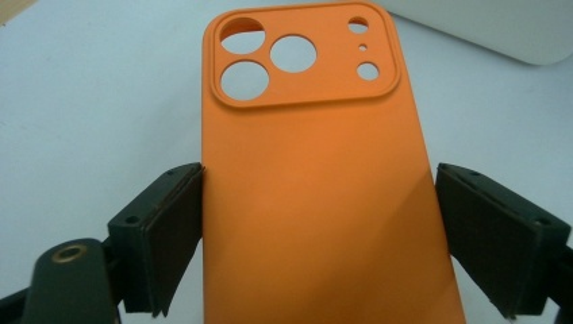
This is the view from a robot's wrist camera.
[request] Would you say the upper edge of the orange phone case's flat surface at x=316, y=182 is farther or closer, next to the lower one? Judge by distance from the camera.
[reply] Farther.
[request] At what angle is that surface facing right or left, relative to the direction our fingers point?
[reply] Left by 1 deg.
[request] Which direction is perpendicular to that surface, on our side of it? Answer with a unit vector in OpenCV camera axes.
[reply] x=-0.02, y=-0.27, z=-0.96
